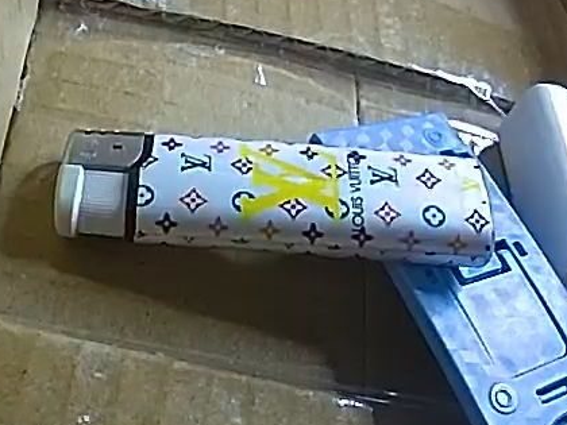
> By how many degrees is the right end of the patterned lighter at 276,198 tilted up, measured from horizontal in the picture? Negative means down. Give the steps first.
Ends: right 496,218; left 54,183
Result: -5
